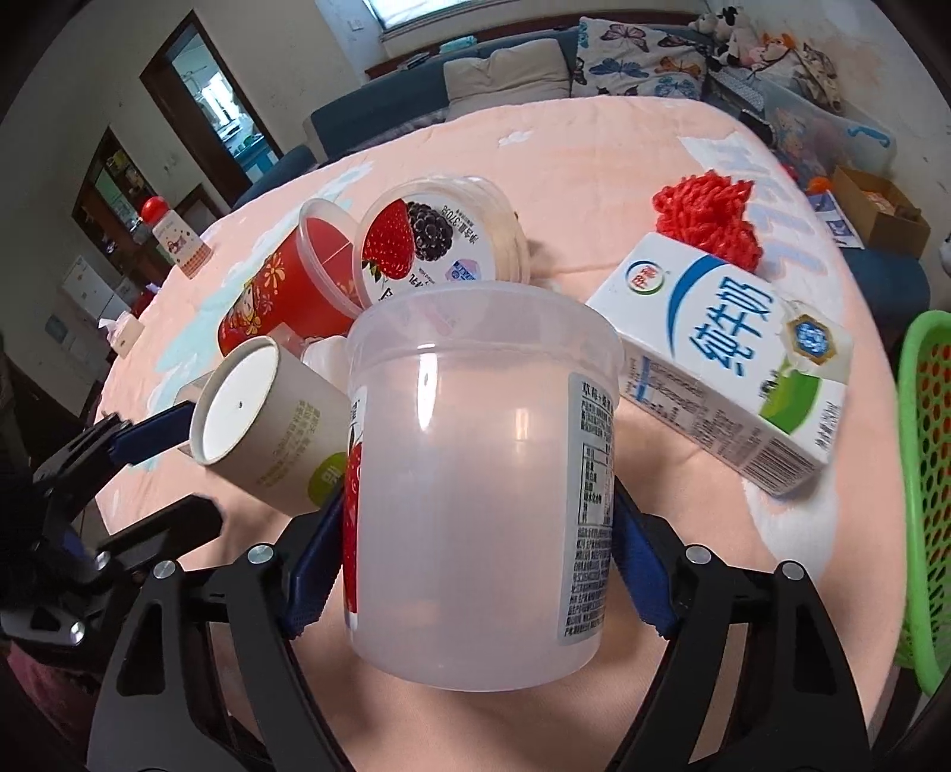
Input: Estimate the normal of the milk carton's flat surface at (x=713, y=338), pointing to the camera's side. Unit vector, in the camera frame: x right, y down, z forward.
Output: [-0.28, -0.52, -0.80]
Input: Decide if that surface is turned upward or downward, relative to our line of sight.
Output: up
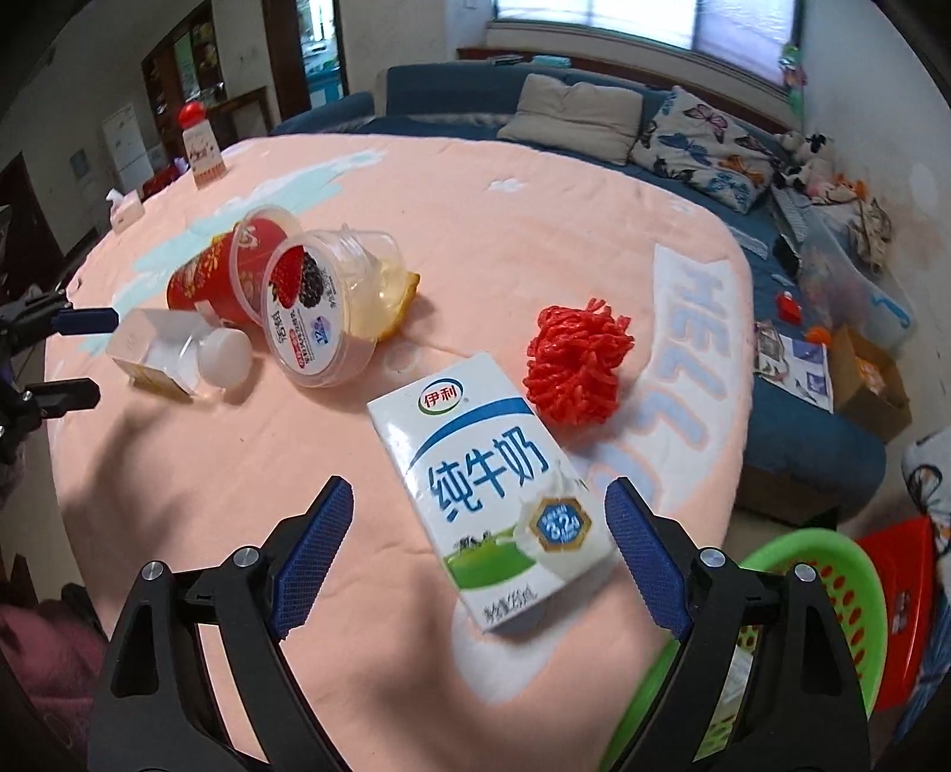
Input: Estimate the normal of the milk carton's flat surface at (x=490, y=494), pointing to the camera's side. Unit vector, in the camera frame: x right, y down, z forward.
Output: [0.00, -0.57, -0.82]
